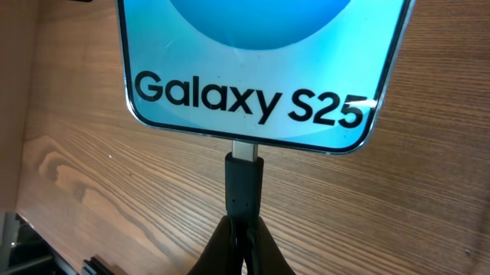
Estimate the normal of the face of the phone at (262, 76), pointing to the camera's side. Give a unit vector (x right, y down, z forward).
[-0.20, 0.37, -0.91]
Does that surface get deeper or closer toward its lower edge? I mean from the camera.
deeper
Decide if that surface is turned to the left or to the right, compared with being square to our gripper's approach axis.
to the left
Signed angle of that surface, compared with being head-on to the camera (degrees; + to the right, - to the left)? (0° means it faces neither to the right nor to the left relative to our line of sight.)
-8
